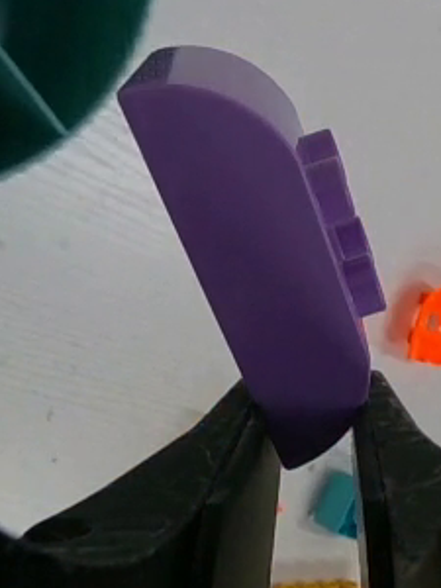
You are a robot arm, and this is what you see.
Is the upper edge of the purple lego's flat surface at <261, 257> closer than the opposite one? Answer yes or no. yes
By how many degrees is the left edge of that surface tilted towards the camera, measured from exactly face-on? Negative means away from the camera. -6
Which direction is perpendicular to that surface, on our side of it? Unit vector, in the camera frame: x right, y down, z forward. x=-0.15, y=0.41, z=-0.90
